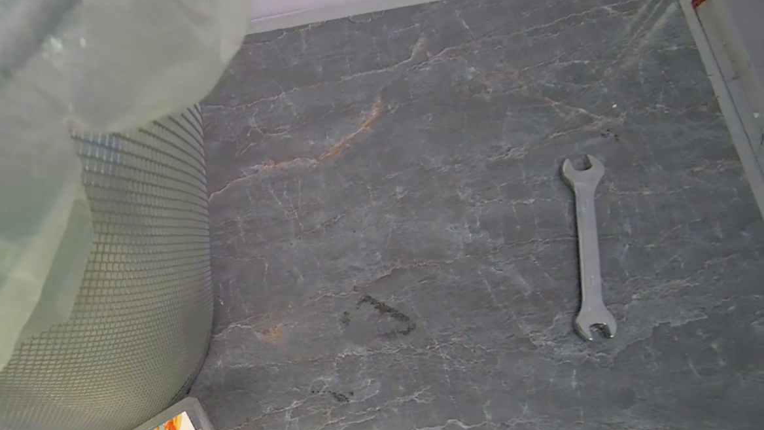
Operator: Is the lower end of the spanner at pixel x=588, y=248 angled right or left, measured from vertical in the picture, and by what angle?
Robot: Right by 4 degrees
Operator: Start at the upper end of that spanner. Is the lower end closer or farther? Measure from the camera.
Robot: Closer
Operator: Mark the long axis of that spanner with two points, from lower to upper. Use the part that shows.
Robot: x=595, y=339 and x=582, y=154
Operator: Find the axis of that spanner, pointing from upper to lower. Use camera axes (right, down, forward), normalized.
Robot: x=0.00, y=0.80, z=-0.61
